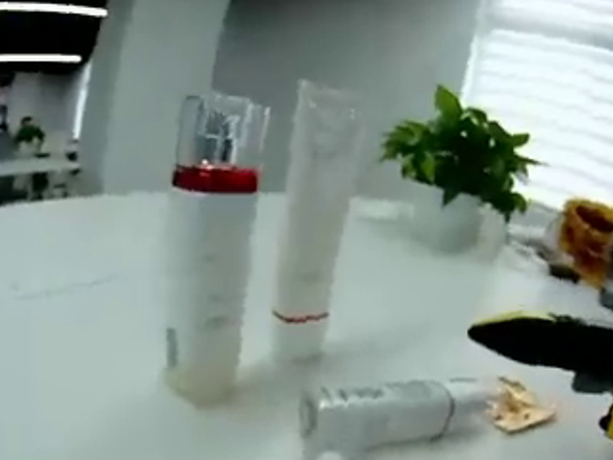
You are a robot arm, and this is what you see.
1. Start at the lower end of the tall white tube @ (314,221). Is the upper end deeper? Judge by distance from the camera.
no
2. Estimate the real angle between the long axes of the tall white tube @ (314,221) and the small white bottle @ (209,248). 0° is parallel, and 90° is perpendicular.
2 degrees
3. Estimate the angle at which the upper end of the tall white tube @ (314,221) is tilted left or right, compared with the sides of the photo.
8 degrees right
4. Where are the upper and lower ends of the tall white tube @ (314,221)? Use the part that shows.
(335,84) and (295,360)
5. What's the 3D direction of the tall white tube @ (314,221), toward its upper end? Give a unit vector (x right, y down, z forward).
x=0.13, y=-0.98, z=-0.16
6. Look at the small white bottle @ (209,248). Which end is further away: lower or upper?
lower
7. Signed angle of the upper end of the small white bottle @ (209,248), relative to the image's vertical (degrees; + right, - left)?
6
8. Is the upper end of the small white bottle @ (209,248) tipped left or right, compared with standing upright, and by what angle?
1 degree right
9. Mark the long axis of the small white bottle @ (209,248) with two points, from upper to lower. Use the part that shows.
(231,96) and (200,403)
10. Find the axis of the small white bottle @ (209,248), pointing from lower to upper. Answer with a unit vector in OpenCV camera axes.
x=0.16, y=-0.98, z=-0.14
